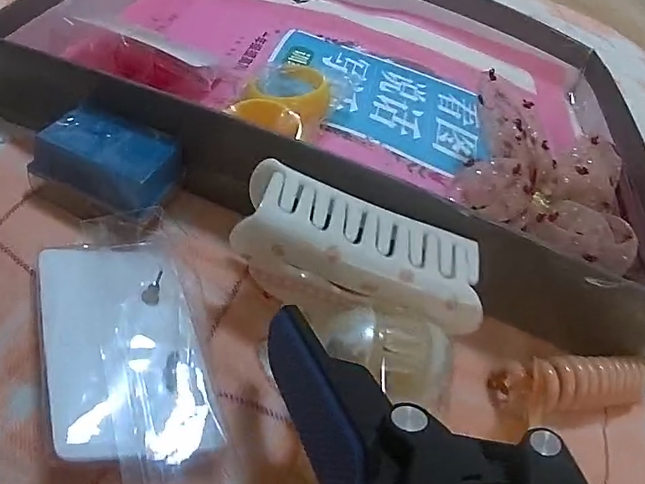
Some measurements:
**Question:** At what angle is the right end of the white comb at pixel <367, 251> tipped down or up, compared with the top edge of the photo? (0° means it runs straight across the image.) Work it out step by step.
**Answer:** Ends: right <491, 299>; left <241, 203>
Result: 21 degrees down.

